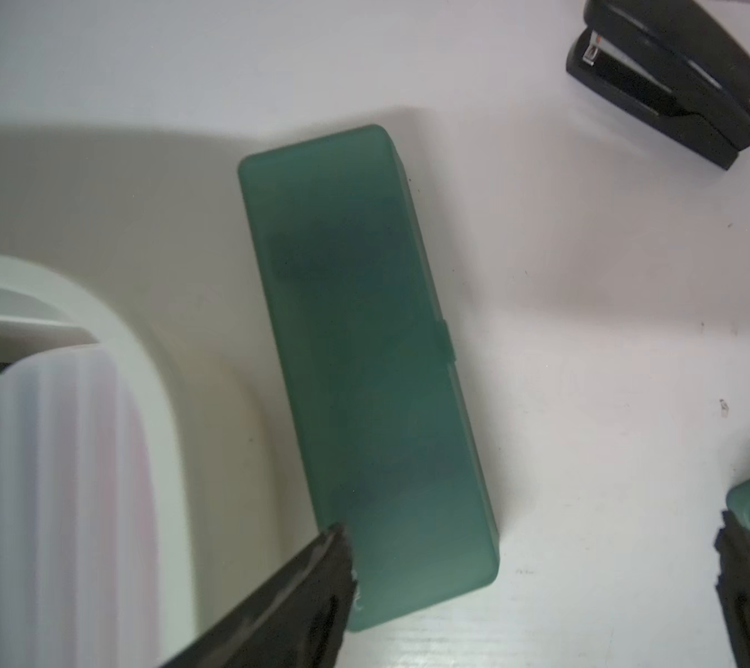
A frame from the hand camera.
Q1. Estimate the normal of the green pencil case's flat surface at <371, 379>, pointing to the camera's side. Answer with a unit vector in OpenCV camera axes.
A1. [-0.33, -0.09, -0.94]

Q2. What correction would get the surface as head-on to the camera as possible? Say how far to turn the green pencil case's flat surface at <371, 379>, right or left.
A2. Turn it 20° right.

